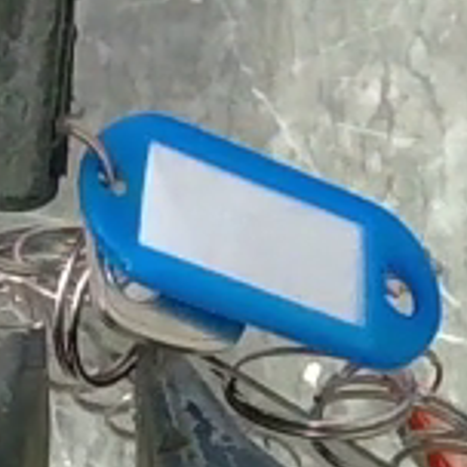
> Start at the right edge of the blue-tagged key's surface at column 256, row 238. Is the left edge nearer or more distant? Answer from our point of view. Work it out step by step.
Normal (right, down, forward): (0.45, -0.39, -0.80)
Result: Nearer
